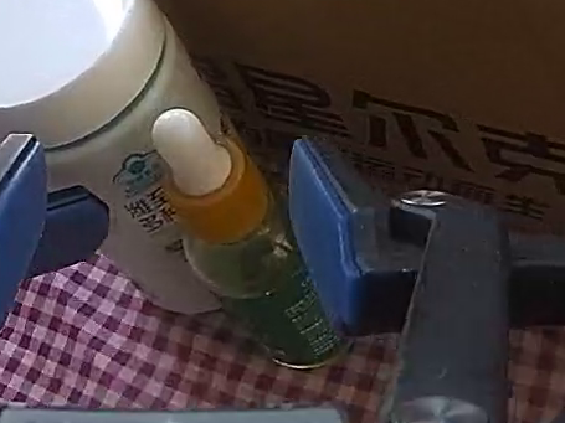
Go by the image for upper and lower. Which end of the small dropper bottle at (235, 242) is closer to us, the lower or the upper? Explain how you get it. Ends: lower (307, 372); upper (165, 111)
Axis, upper to lower (right, down, forward): x=0.34, y=0.70, z=0.63
Result: the upper end
